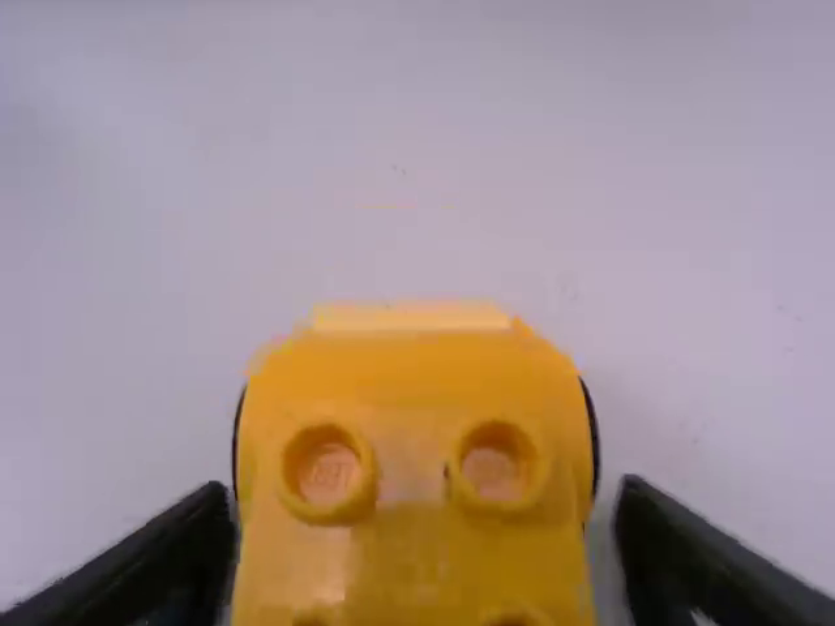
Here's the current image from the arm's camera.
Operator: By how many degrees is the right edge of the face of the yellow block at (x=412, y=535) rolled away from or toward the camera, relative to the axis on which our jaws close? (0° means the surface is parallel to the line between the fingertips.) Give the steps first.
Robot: Normal (right, down, forward): x=0.07, y=-0.46, z=-0.88
Line between the fingertips: x=1.00, y=-0.01, z=-0.01
Result: away by 5 degrees
